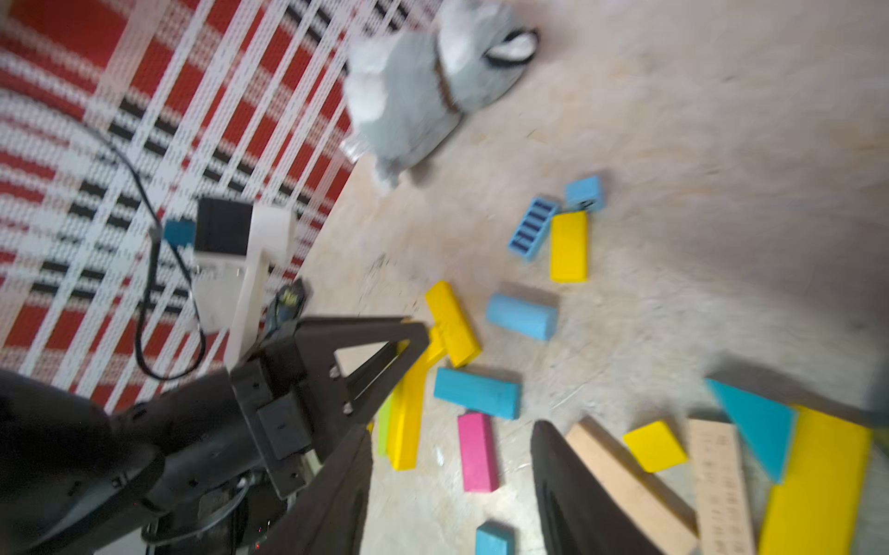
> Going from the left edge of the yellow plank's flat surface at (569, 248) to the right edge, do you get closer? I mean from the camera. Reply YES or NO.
YES
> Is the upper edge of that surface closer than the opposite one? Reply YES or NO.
NO
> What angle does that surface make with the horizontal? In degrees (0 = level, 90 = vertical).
1°.
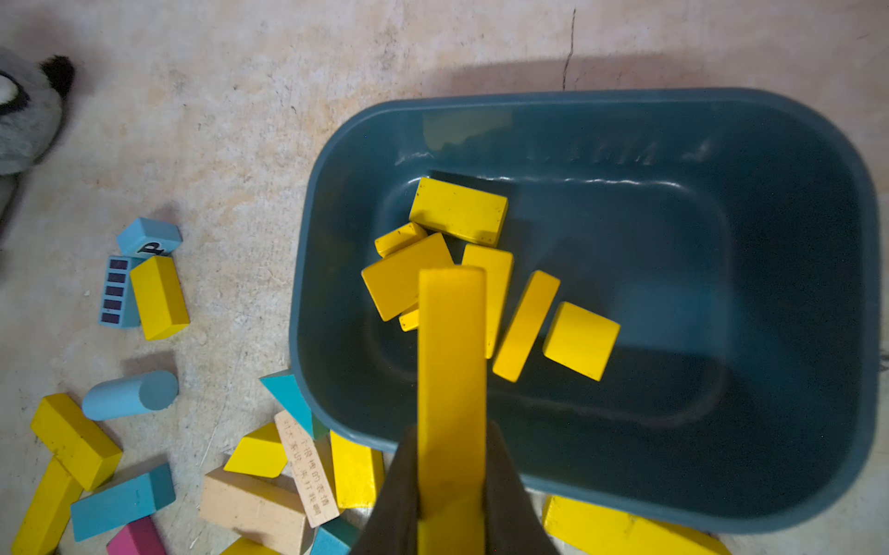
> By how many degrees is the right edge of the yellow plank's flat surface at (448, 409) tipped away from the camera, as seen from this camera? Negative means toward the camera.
8
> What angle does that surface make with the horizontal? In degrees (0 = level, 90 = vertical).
21°.
